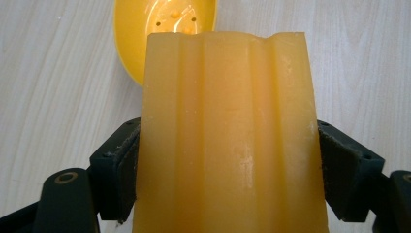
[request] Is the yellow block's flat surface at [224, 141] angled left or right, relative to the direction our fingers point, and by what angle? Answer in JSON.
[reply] {"direction": "left", "degrees": 1}
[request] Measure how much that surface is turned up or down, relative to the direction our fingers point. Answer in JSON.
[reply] {"direction": "up", "degrees": 30}
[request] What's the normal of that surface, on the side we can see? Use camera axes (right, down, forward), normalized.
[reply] [-0.02, -0.19, -0.98]
